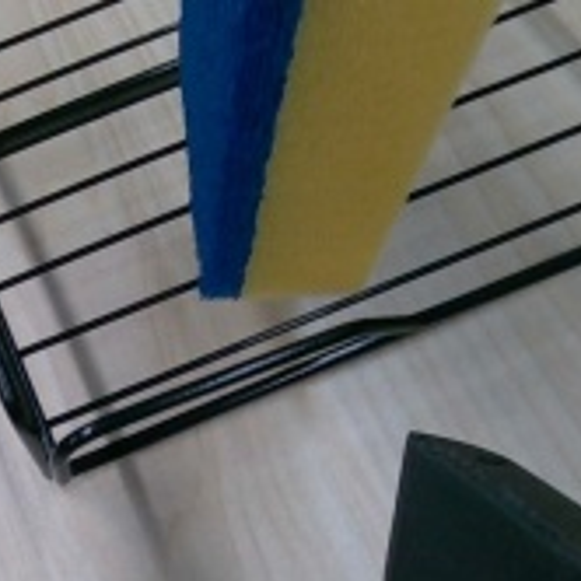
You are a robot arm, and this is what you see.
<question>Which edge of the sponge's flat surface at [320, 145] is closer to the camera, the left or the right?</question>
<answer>Left.</answer>
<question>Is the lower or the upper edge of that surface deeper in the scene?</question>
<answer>Lower.</answer>
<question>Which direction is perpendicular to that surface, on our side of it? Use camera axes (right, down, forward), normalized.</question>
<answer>x=0.21, y=0.79, z=-0.58</answer>
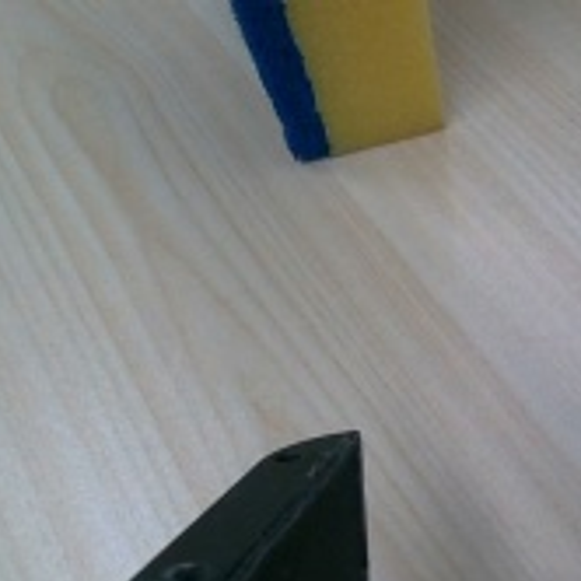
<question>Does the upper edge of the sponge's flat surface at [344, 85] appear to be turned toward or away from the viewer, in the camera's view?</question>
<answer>Toward.</answer>
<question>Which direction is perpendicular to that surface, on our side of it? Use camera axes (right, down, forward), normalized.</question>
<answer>x=0.14, y=0.78, z=-0.61</answer>
